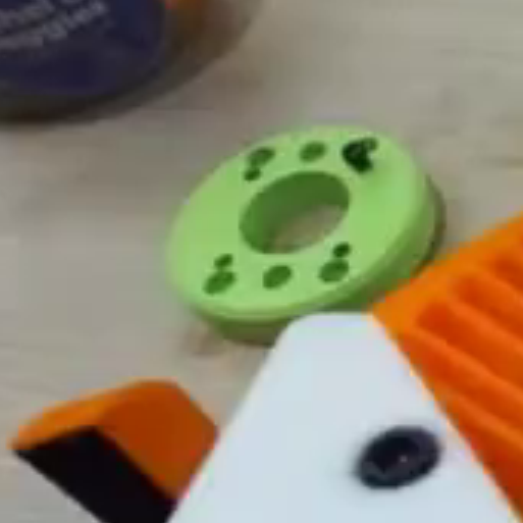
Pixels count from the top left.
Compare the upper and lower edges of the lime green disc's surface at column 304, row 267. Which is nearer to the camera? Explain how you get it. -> Normal (right, down, forward): (-0.38, -0.59, -0.71)
Result: lower
